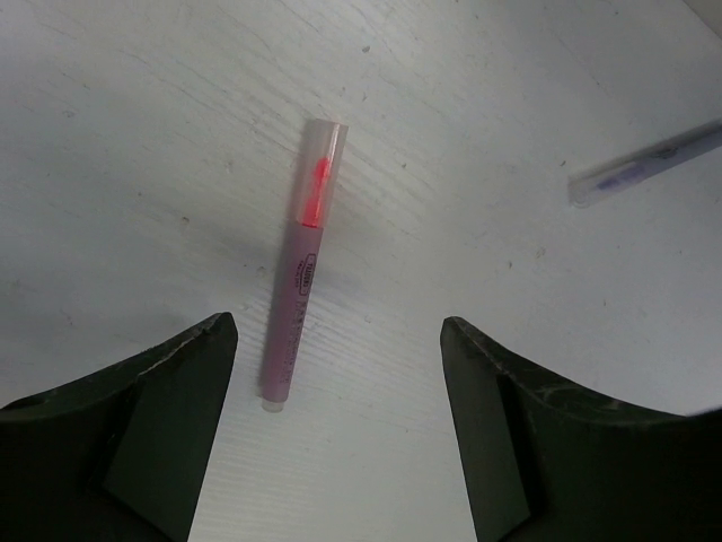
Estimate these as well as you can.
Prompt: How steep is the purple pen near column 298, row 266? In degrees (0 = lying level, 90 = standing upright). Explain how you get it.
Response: Ends: upper column 329, row 121; lower column 268, row 411
Axis, lower to upper (right, down, forward): [0.23, -0.95, -0.23]
Up: [0.38, 0.29, -0.88]
Result: 1°

